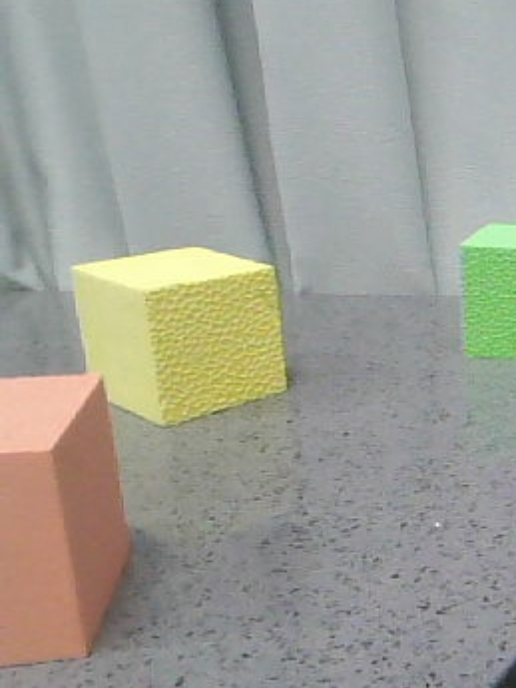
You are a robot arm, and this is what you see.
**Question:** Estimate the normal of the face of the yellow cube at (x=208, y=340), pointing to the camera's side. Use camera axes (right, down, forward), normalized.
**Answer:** [0.53, 0.20, -0.82]

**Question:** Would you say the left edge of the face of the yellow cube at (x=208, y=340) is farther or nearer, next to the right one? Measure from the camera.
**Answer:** Nearer.

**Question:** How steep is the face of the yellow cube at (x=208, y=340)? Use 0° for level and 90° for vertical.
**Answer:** 90°.

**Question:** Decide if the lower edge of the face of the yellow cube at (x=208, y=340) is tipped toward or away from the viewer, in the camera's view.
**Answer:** Away from the viewer.

